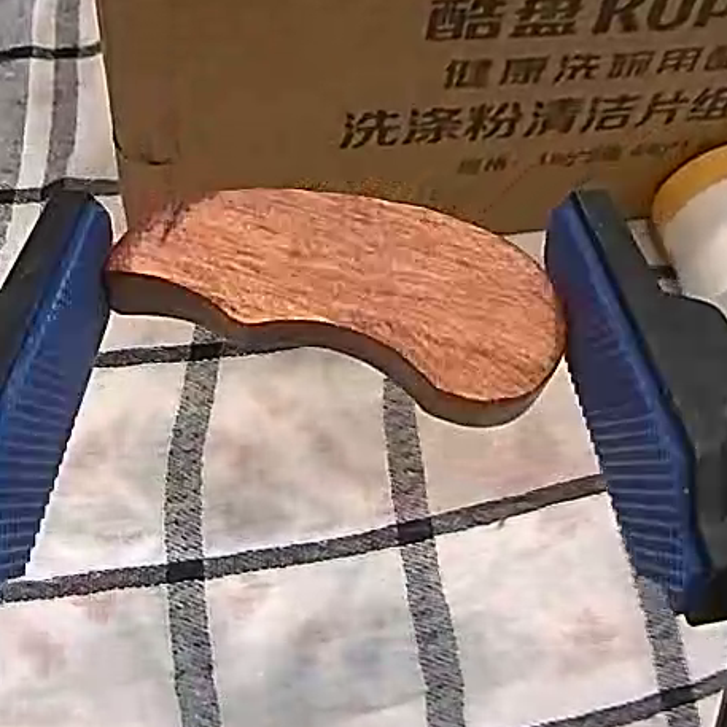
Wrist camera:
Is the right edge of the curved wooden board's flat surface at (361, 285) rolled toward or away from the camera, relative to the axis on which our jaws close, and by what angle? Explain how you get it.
Normal (right, down, forward): (0.04, -0.30, -0.95)
Line between the fingertips: (1.00, -0.01, 0.05)
Result: 0 deg
